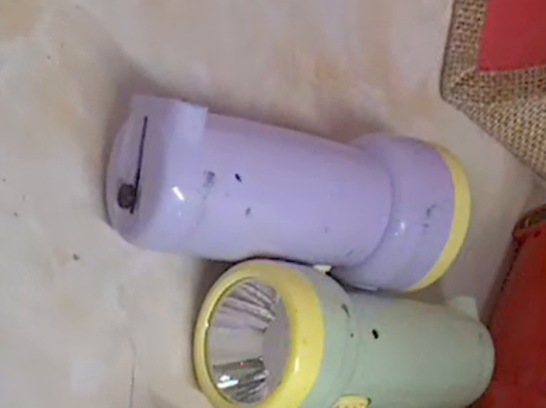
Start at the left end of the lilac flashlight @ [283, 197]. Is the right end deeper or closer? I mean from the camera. Deeper.
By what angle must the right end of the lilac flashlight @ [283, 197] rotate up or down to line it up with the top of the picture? Turn it up by 9 deg.
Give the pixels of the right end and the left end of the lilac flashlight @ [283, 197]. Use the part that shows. [467, 228] and [106, 168]
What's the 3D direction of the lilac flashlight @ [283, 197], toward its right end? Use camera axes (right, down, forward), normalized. x=0.75, y=0.13, z=0.64
